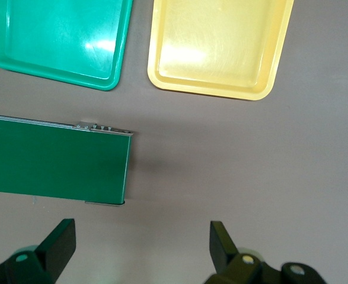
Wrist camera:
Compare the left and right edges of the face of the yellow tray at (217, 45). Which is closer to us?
left
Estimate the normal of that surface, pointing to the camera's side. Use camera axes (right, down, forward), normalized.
(0.11, 0.26, -0.96)
